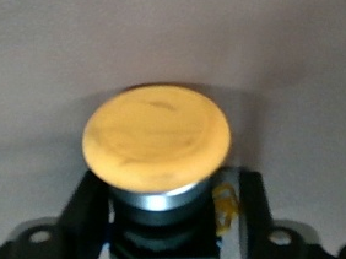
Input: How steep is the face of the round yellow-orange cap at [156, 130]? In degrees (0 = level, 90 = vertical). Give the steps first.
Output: Normal (right, down, forward): (-0.06, -0.60, -0.80)
Up: (-0.03, 0.59, -0.81)
Result: 73°
